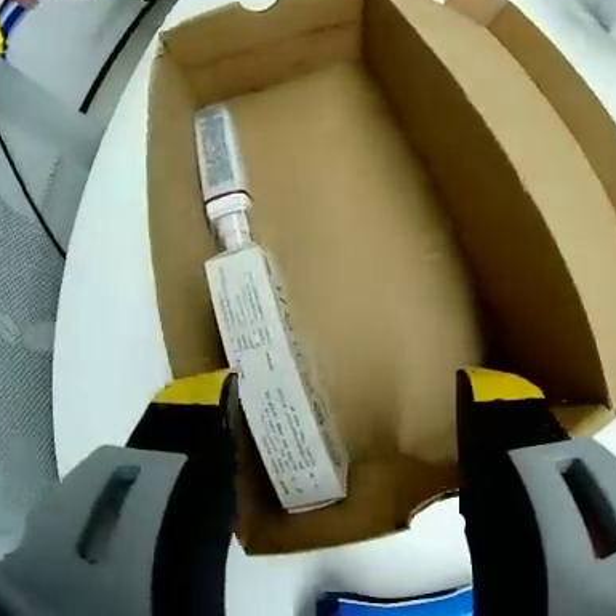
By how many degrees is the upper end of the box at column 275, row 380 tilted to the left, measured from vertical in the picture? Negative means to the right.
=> 20
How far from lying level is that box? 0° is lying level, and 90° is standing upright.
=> 2 deg
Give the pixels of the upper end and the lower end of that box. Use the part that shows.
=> column 236, row 250 and column 326, row 504
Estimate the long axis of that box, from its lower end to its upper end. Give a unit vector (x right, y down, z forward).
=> [-0.32, -0.94, 0.16]
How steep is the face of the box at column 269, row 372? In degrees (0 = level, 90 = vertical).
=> 4 deg
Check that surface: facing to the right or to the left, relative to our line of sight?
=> to the left
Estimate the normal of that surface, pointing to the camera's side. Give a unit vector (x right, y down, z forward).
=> [-0.10, -0.16, -0.98]
